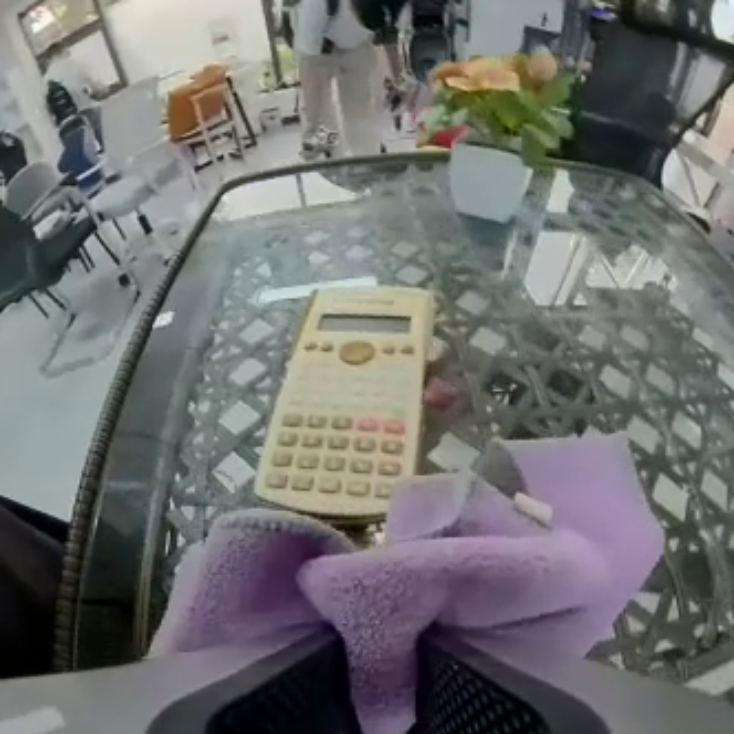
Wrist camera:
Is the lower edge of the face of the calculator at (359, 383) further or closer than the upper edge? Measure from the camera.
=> Closer
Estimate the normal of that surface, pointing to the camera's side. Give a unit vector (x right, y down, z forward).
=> x=-0.07, y=-0.64, z=-0.76
